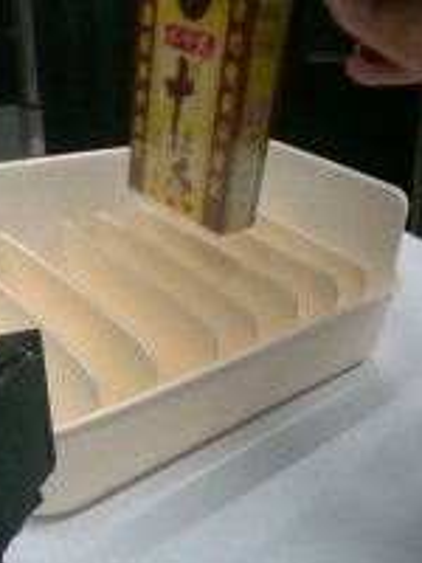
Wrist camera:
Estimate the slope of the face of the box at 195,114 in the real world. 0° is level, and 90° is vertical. 85 degrees.
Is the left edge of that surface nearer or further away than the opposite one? Further away.
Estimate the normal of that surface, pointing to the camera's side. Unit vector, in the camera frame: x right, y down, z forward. (-0.70, 0.21, -0.68)
